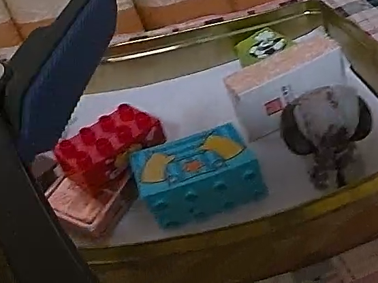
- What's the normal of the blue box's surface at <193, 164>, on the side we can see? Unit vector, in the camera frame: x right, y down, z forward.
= [-0.24, -0.72, -0.65]
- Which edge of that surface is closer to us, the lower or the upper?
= lower
